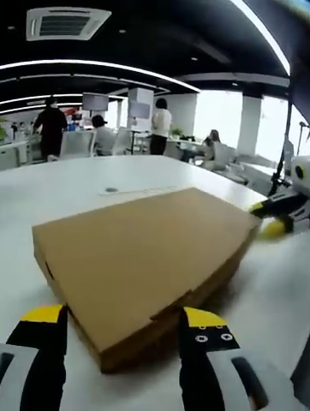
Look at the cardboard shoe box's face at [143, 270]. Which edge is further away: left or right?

The right edge.

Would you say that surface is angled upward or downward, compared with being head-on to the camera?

Upward.

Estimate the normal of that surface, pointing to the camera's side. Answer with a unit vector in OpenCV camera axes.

(0.17, -0.89, -0.43)

